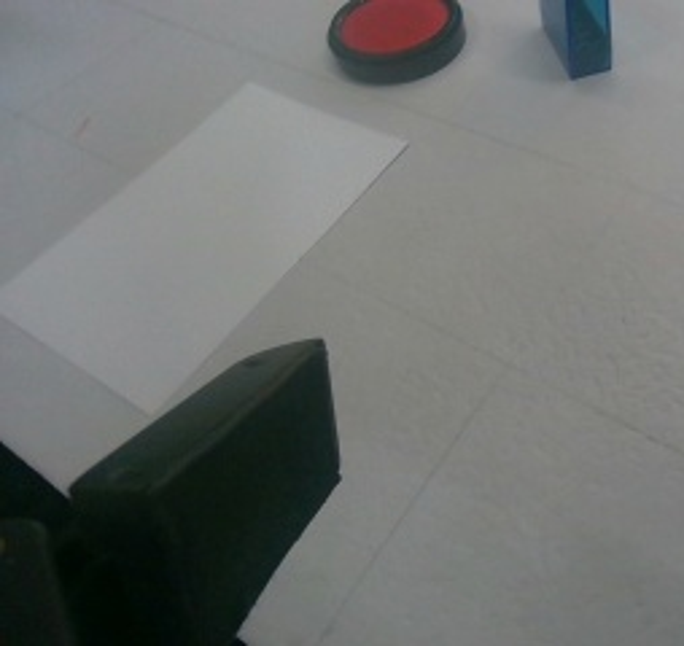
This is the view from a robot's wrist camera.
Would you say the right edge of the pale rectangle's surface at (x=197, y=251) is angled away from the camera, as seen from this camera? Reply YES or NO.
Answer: NO
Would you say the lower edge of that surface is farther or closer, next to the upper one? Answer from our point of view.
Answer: closer
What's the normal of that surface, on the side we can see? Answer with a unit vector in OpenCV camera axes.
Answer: x=-0.38, y=-0.51, z=-0.77
